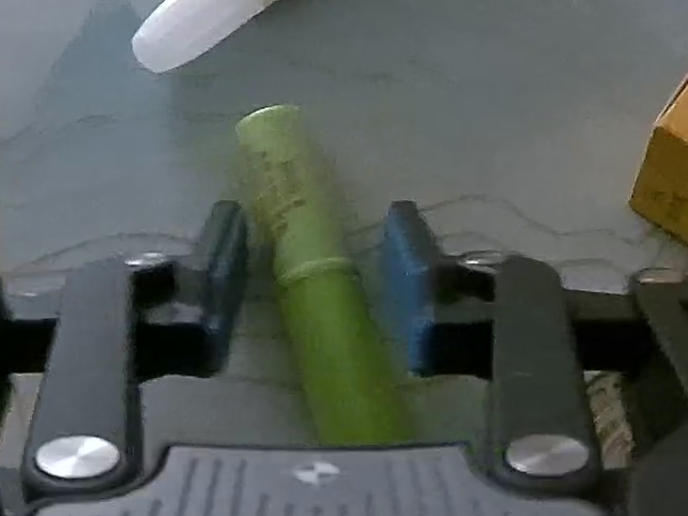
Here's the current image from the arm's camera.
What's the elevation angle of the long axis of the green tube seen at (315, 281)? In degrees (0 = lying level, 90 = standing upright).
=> 7°
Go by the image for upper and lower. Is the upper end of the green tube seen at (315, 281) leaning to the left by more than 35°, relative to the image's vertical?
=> no
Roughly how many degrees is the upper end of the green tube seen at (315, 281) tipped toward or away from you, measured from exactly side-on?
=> away from me by 28°
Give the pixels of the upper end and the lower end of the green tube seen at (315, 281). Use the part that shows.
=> (266, 107) and (366, 453)
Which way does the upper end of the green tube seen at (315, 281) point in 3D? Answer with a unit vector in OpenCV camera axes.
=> [-0.26, -0.84, 0.47]
